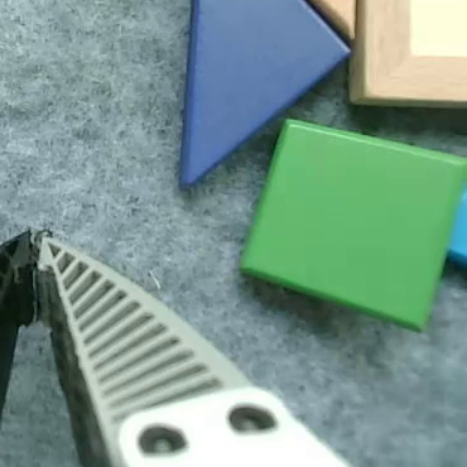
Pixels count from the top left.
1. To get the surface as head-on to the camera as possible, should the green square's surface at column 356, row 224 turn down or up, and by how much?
turn it 6° down
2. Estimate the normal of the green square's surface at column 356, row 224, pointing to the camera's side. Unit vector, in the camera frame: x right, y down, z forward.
x=-0.07, y=-0.08, z=-0.99
